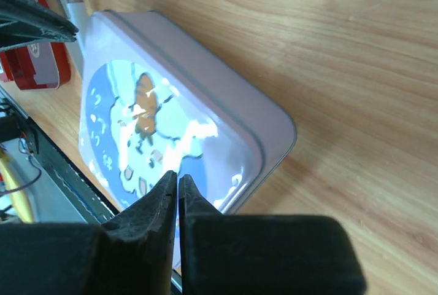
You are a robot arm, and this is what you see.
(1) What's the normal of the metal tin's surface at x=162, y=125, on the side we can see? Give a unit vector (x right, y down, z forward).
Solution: x=-0.59, y=0.34, z=-0.73
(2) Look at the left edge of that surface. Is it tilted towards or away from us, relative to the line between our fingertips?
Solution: away
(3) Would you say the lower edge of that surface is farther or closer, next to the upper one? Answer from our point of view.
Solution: farther
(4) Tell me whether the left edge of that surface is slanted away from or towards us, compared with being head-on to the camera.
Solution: away
